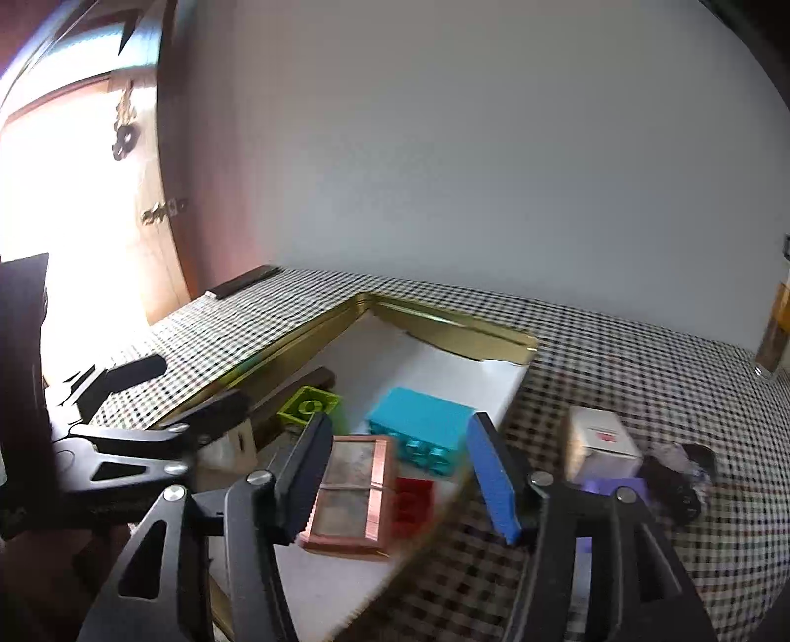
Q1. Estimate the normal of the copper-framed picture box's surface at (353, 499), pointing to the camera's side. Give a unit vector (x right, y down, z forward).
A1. x=-0.09, y=-0.86, z=-0.50

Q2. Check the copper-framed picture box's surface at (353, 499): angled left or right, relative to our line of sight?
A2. left

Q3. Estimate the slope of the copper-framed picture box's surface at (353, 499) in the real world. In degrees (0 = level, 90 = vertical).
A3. 2°

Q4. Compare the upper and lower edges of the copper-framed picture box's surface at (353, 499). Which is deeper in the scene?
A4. the upper edge

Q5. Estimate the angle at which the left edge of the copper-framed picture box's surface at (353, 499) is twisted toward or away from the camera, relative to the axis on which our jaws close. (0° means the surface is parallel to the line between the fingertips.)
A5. away from the camera by 5°

